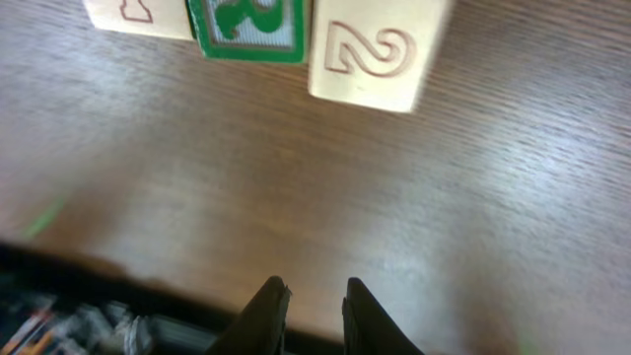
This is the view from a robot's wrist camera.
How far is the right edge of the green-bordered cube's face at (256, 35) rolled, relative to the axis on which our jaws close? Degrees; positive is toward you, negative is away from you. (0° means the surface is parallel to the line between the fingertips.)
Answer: 10
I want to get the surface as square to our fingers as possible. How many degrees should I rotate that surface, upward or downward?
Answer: turn it 20 deg up
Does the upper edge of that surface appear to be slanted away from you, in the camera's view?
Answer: no
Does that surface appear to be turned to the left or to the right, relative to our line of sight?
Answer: left
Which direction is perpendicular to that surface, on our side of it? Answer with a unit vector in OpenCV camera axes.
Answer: [-0.18, 0.70, -0.69]
